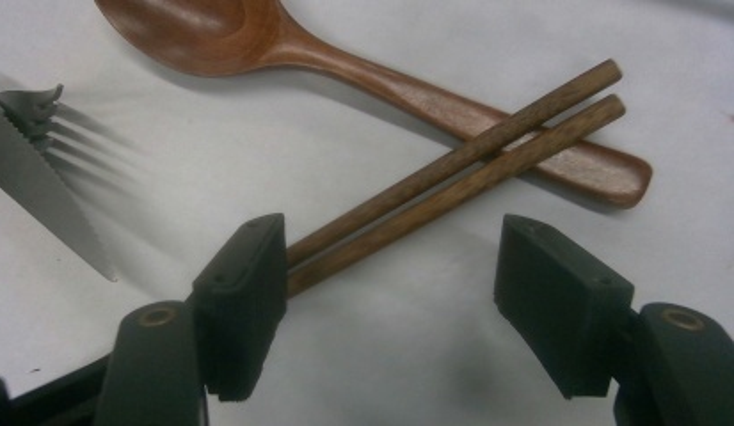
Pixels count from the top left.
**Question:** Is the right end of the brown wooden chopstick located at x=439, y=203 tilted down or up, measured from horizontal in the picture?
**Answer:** up

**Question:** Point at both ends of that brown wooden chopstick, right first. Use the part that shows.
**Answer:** x=621, y=104 and x=285, y=287

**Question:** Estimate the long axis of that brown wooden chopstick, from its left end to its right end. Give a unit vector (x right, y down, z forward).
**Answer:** (0.87, -0.48, -0.06)

